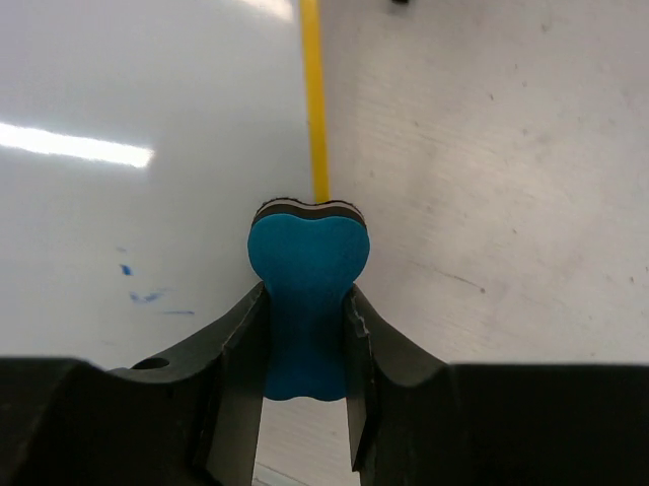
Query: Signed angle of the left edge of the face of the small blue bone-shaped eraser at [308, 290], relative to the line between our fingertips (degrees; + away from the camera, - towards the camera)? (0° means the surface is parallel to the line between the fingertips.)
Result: 1
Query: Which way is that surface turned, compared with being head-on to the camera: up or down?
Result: down
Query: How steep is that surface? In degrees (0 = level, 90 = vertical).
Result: 9°
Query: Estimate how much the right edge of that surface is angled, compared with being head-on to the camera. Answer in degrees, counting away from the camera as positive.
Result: -4
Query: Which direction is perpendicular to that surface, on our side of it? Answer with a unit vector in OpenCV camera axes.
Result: (-0.03, 0.24, -0.97)
